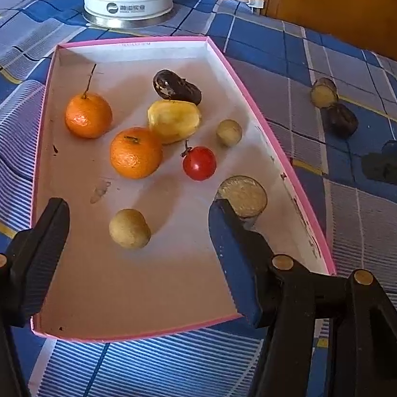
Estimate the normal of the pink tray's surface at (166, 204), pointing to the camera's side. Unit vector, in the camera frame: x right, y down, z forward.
[0.17, -0.52, -0.84]

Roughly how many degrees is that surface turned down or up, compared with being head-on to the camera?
up by 30°

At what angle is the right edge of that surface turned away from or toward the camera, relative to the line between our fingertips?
0°

